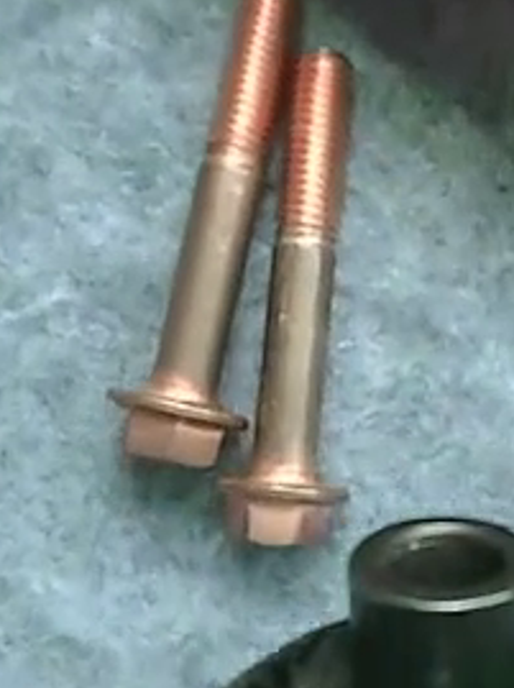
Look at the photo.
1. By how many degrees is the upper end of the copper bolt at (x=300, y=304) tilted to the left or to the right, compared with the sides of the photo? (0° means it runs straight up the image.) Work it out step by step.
Ends: upper (x=326, y=51); lower (x=274, y=546)
Result: 6° to the right
